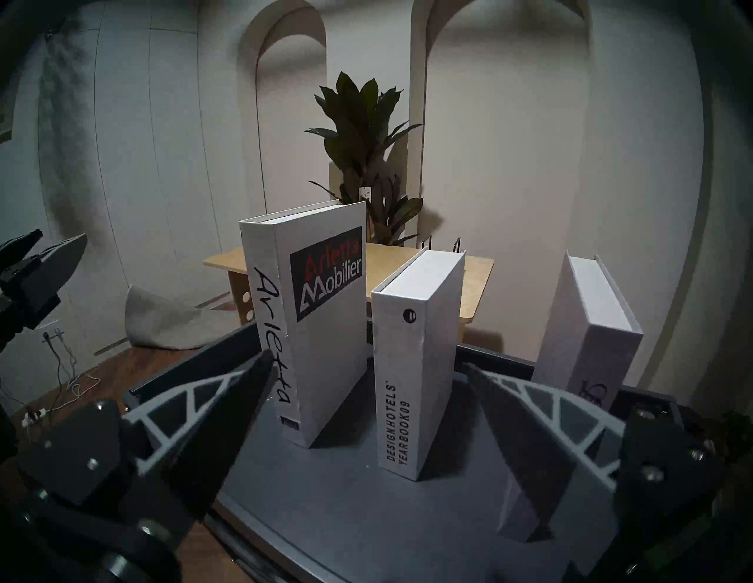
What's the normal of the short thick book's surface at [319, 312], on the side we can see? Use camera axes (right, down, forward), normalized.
(0.92, 0.18, -0.36)

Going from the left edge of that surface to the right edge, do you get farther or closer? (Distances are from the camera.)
farther

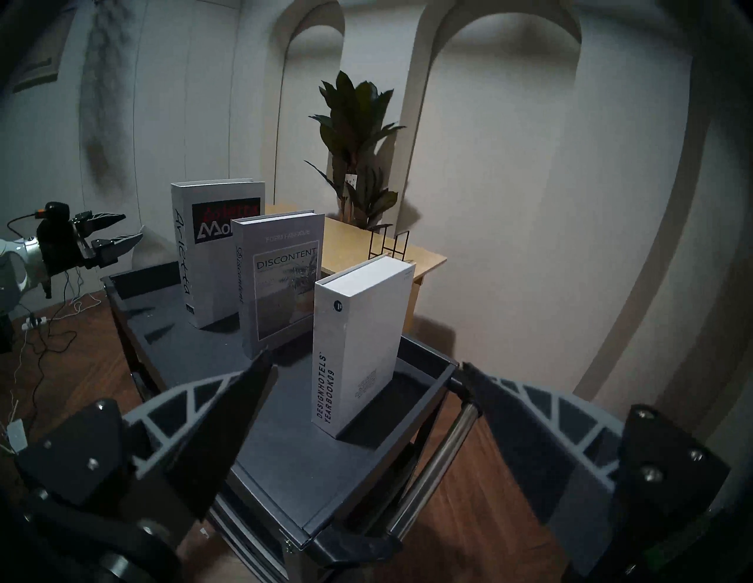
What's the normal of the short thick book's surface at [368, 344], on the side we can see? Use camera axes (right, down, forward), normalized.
(0.82, 0.34, -0.45)

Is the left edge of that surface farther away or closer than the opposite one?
closer

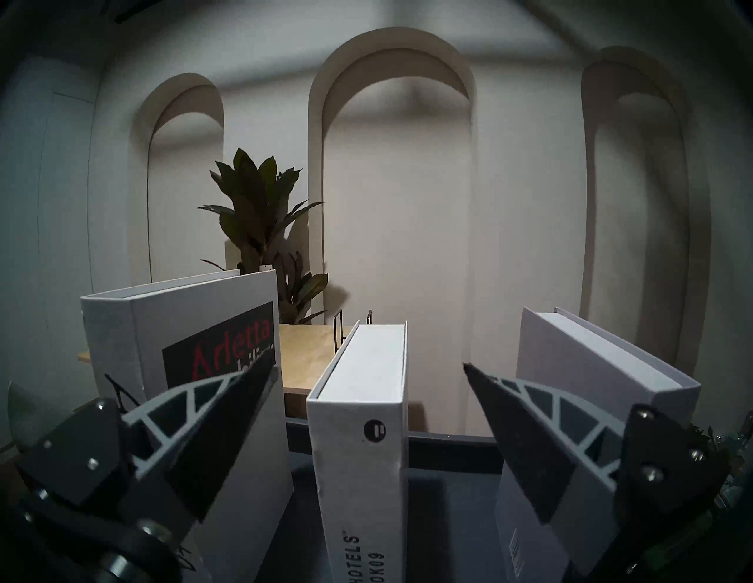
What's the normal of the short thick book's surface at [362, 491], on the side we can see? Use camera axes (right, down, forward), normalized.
(-0.10, 0.15, -0.98)

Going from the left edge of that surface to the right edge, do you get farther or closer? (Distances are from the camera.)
closer

